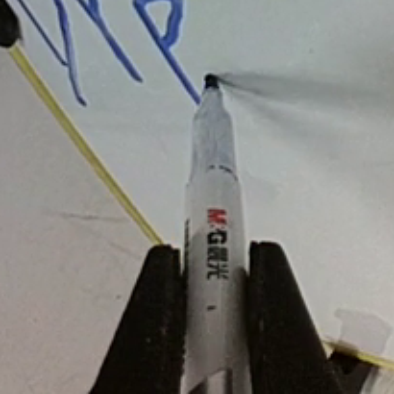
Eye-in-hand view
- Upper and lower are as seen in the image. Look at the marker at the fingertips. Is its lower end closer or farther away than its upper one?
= Closer
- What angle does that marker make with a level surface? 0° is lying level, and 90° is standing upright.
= 27 deg
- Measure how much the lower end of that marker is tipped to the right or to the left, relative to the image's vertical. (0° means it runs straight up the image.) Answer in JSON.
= {"direction": "right", "degrees": 1}
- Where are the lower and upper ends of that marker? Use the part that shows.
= (218, 393) and (210, 75)
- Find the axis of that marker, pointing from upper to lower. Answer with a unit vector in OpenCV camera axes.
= (-0.01, 0.64, -0.77)
